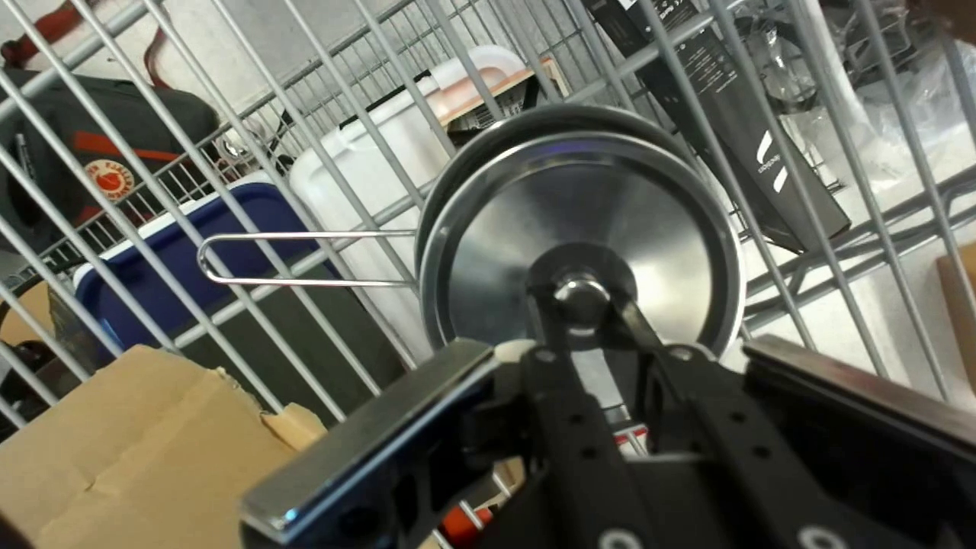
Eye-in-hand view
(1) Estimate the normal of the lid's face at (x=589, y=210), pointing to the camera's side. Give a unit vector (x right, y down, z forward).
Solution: x=-0.03, y=0.23, z=-0.97
